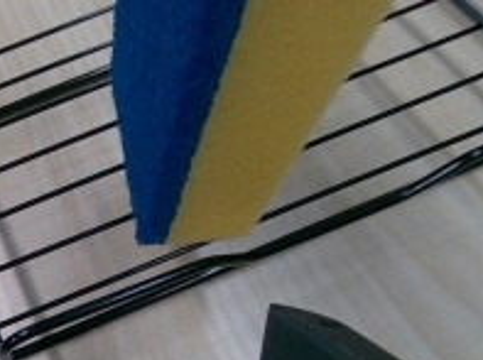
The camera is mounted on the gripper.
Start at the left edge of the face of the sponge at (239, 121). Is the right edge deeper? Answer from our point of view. yes
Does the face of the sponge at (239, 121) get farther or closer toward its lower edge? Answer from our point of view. farther
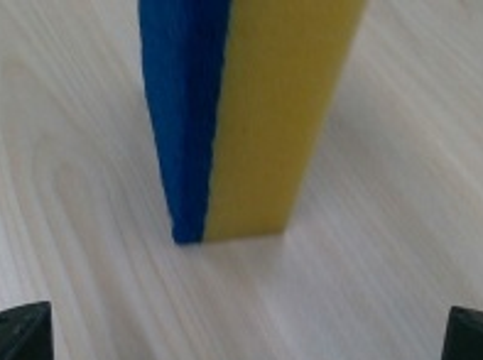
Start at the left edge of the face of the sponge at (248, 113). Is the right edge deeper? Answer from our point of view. yes
